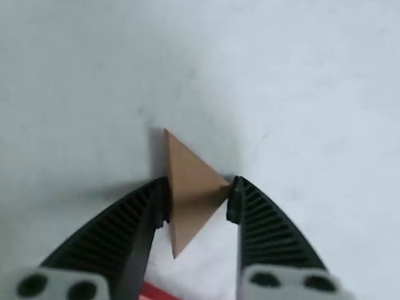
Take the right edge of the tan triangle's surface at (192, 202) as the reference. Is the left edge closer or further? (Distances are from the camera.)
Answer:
closer
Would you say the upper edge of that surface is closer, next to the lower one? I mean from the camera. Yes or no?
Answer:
yes
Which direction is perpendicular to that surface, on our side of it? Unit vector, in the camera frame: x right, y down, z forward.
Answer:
x=0.19, y=0.22, z=-0.96
